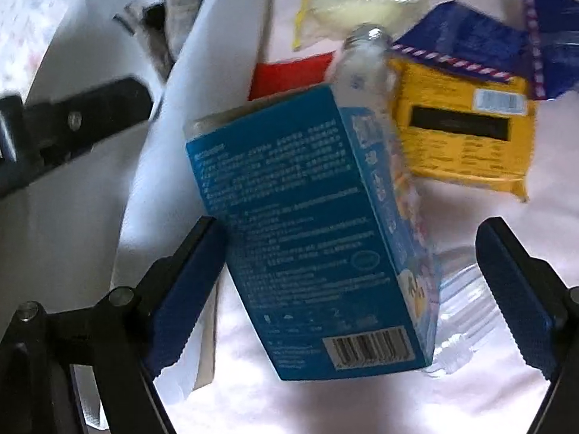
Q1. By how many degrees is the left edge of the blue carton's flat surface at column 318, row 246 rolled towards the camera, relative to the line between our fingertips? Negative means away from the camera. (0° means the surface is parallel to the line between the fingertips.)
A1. -17

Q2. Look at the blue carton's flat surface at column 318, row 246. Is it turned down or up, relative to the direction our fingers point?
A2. up

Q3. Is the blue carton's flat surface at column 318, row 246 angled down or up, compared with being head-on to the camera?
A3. down

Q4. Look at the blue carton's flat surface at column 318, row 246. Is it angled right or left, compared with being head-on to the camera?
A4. left

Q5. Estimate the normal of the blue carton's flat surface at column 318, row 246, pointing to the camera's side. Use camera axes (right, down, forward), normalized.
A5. [-0.42, 0.28, -0.86]

